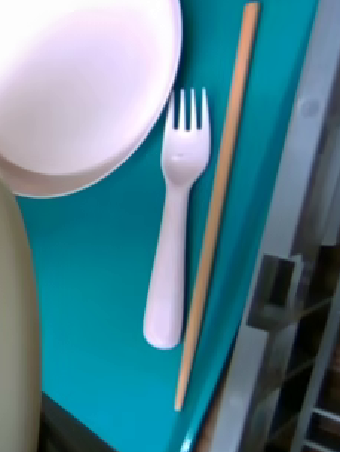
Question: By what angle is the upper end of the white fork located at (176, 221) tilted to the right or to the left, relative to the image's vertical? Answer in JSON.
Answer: {"direction": "right", "degrees": 7}

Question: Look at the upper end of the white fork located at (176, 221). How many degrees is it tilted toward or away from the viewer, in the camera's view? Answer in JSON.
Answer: {"direction": "toward", "degrees": 7}

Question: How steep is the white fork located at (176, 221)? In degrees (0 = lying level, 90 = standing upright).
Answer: 2°

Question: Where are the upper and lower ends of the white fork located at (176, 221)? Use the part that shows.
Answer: (193, 89) and (159, 348)

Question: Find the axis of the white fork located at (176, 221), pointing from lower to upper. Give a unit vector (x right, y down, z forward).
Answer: [0.11, -0.99, -0.12]

